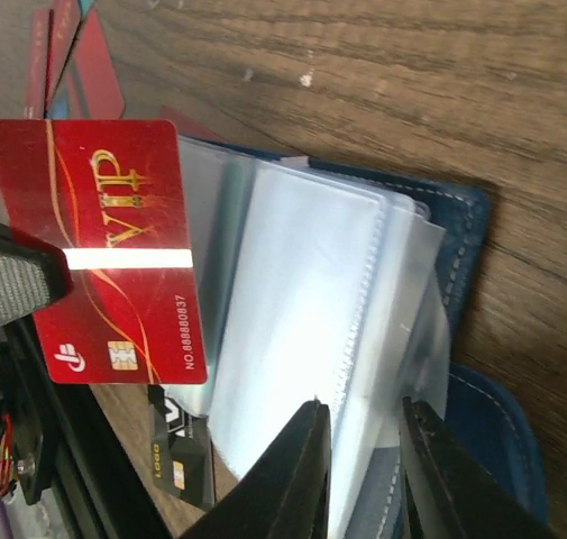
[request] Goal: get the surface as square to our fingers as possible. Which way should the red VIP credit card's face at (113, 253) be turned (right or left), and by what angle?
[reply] Turn it 1 deg left
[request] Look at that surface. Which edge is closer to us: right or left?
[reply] Right
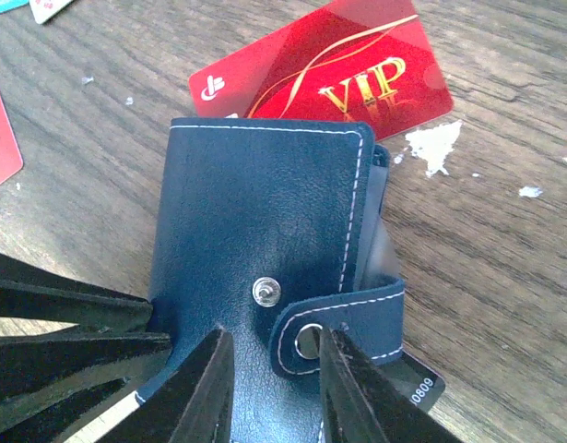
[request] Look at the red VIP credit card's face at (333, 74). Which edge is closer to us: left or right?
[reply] Right
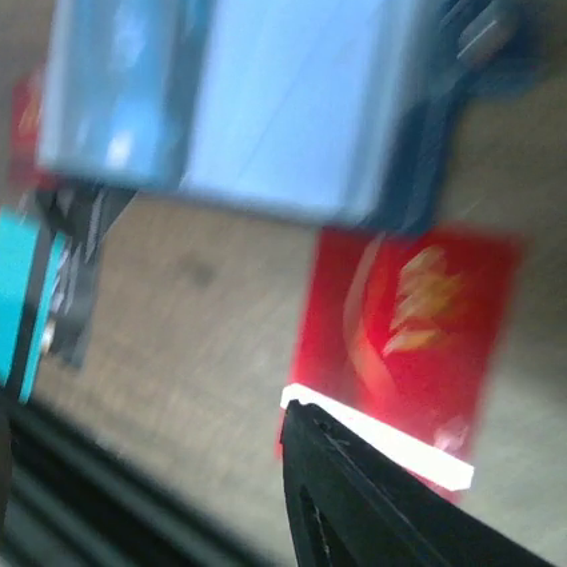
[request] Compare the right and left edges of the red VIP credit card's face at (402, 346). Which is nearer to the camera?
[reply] Right
